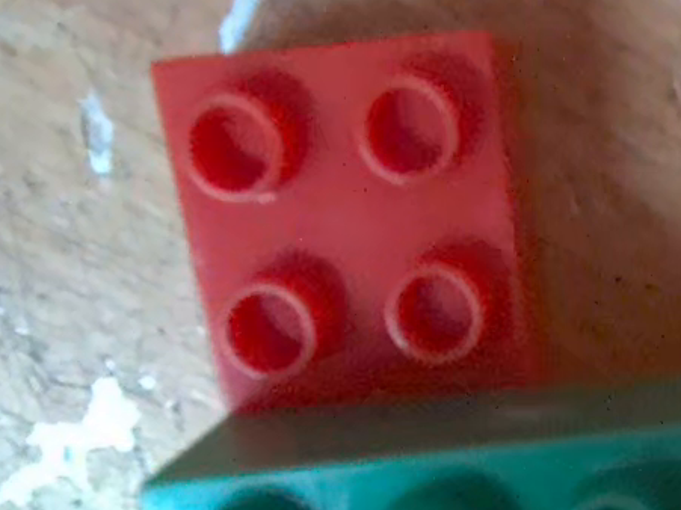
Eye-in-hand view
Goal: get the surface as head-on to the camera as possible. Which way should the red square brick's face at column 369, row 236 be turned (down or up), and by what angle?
turn it 8 deg up
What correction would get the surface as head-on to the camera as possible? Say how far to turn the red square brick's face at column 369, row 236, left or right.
turn it 13 deg right
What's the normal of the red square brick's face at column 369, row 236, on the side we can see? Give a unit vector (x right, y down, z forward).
x=-0.25, y=0.15, z=-0.96
